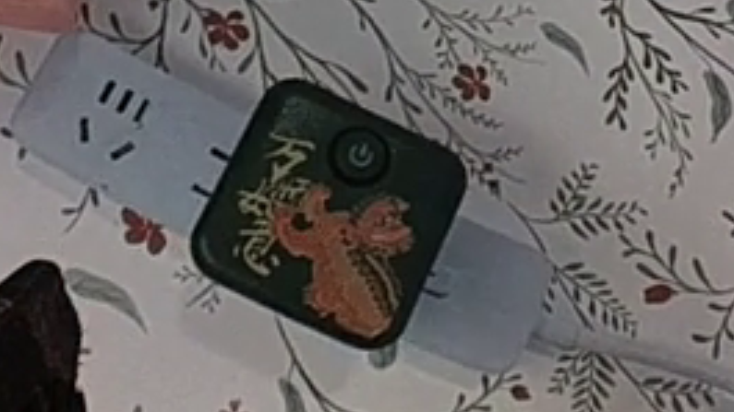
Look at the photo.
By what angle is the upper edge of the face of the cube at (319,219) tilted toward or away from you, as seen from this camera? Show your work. Normal (right, down, forward): [0.11, -0.11, -0.99]
Result: 5° away
